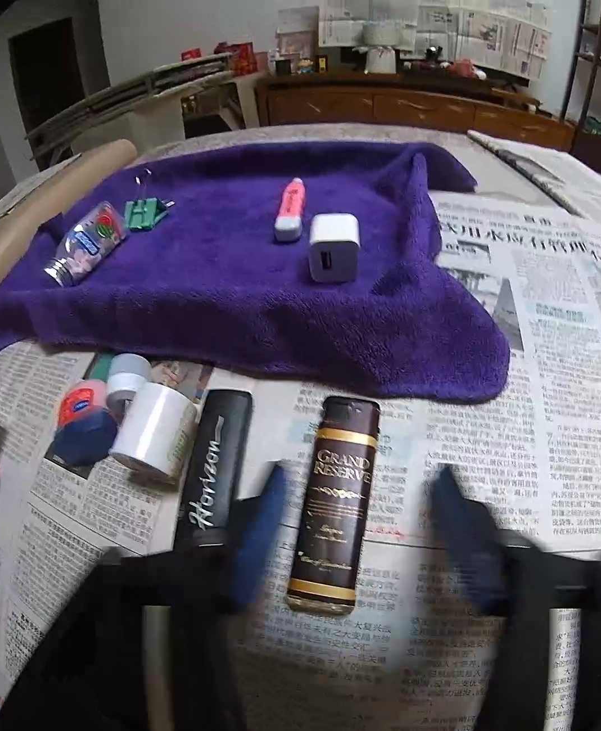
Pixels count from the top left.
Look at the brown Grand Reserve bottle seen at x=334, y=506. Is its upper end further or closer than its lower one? further
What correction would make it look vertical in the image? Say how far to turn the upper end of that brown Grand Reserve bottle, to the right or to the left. turn it left by 9°
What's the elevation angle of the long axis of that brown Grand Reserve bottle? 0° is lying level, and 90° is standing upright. 0°
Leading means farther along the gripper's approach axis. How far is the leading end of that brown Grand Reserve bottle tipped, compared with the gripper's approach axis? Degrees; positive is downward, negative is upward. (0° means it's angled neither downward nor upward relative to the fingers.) -42
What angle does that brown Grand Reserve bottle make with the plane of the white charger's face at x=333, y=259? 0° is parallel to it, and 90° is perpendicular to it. 77°
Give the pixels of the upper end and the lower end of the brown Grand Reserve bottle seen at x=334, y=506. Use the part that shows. x=352, y=398 and x=317, y=613
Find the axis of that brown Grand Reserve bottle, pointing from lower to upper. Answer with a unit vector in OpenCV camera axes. [0.22, -0.80, 0.55]
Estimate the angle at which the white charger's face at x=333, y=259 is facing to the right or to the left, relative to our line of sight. 0°
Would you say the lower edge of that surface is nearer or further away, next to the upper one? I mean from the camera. further away
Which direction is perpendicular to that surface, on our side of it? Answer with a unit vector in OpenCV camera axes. [-0.05, 0.74, -0.67]
